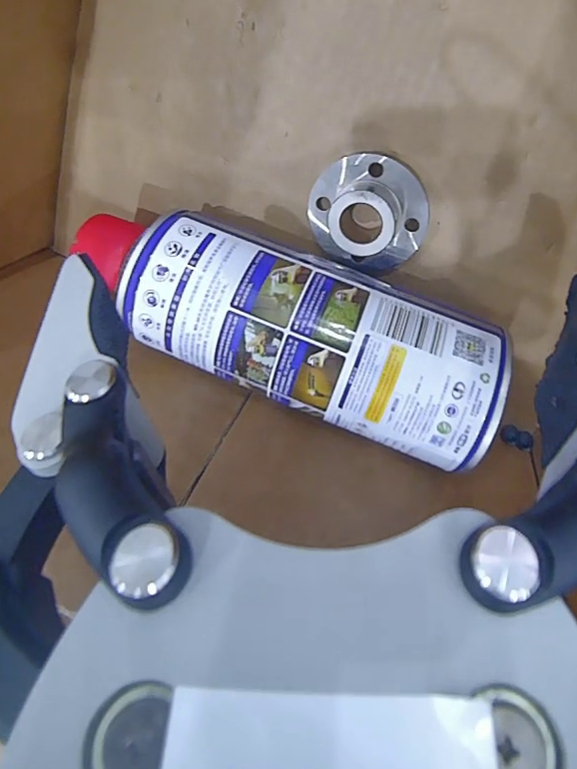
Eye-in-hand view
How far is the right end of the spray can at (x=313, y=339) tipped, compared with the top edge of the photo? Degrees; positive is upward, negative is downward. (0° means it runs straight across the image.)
-24
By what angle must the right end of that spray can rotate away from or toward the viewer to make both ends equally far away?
Turn it 5 deg away from the viewer.
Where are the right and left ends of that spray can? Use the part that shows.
(x=502, y=420) and (x=127, y=255)
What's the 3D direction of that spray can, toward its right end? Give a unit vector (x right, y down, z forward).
[0.91, 0.41, -0.08]
